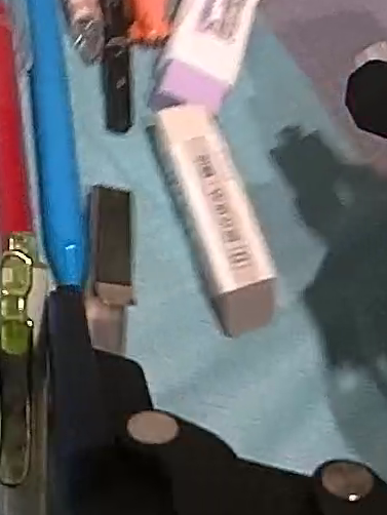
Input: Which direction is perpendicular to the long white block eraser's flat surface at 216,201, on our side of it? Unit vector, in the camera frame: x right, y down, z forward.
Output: [0.24, -0.31, -0.92]
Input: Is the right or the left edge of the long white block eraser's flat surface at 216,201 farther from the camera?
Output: Right
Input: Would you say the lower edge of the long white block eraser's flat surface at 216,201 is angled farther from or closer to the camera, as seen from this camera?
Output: Closer
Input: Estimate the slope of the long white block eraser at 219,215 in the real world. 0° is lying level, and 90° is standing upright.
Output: 1°
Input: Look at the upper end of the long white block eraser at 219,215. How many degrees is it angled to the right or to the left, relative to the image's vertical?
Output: Left by 20°
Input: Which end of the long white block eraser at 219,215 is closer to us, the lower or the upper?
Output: Lower
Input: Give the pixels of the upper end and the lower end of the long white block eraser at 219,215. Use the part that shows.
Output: 175,102 and 258,329
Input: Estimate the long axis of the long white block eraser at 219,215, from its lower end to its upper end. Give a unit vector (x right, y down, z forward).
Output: [-0.32, -0.92, 0.21]
